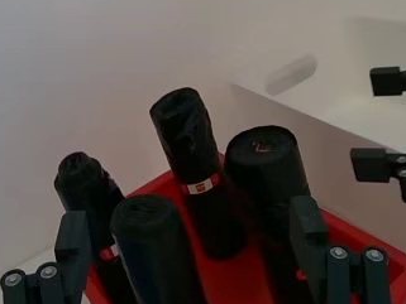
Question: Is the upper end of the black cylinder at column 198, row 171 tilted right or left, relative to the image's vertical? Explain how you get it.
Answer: Ends: upper column 170, row 92; lower column 229, row 256
Result: Left.

